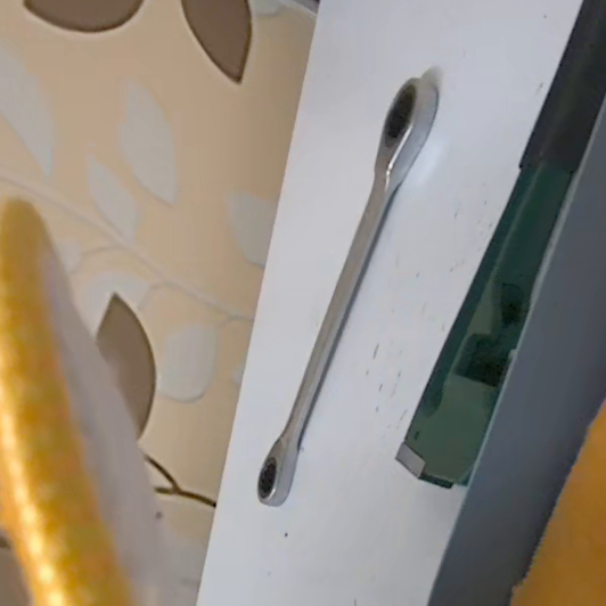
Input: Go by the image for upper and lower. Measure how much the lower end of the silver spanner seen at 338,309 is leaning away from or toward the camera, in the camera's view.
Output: 6° away.
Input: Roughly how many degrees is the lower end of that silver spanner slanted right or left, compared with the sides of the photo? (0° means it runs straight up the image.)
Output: 20° left.
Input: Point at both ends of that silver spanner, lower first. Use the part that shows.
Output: 266,504 and 426,73
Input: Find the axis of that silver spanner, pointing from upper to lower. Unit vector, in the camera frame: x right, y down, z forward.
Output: x=-0.36, y=0.93, z=0.10
